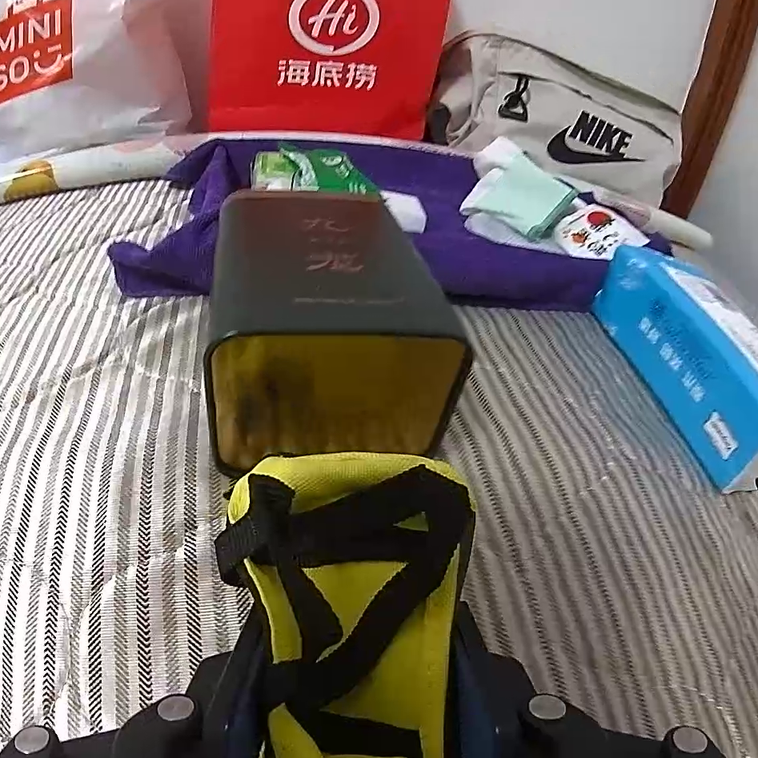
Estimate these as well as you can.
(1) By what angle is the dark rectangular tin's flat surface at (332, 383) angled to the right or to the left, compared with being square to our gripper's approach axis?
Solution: Right by 13°
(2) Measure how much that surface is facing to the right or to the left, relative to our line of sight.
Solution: Right by 11°
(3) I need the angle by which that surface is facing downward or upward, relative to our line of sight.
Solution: Down by 42°
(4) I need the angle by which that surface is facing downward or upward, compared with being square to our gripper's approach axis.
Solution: Down by 39°
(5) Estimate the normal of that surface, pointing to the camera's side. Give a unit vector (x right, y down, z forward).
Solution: x=0.20, y=0.66, z=-0.73
